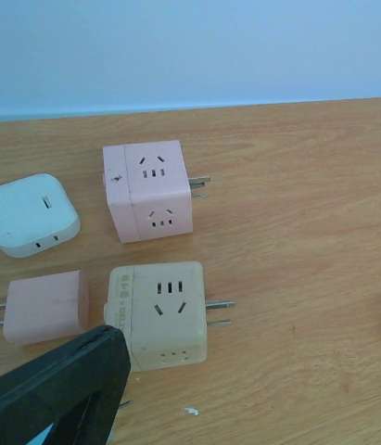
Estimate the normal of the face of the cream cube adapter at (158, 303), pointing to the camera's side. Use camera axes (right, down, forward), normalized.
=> (-0.03, -0.56, -0.83)
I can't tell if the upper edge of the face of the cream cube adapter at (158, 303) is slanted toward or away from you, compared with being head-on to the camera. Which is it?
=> Away
